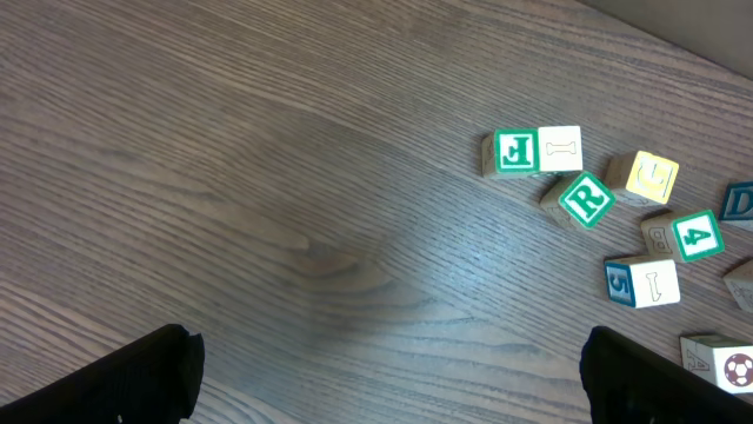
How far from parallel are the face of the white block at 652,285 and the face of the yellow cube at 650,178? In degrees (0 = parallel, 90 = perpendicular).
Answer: 1°
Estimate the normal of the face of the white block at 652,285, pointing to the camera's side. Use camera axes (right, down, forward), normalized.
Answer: x=0.00, y=-0.04, z=-1.00
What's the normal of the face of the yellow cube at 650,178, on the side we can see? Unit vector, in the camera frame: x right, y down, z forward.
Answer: x=0.02, y=-0.05, z=-1.00
